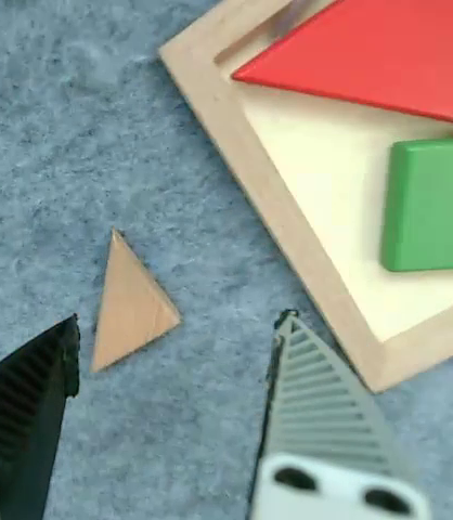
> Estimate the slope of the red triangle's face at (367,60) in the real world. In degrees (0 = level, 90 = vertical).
1 degree
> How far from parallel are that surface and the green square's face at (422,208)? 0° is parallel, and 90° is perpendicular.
1 degree
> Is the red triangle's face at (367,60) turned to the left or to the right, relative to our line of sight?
Right
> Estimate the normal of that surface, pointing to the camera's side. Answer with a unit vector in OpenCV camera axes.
[0.18, 0.33, -0.93]
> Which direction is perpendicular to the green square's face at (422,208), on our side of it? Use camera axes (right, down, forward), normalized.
[0.19, 0.35, -0.92]
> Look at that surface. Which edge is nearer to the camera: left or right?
Left
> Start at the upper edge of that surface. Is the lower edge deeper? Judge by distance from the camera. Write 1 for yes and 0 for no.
1
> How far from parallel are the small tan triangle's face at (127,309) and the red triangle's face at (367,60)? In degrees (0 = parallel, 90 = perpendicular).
1 degree
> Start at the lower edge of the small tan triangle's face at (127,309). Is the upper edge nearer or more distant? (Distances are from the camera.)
Nearer
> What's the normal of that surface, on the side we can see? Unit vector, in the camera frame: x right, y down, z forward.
[0.18, 0.35, -0.92]
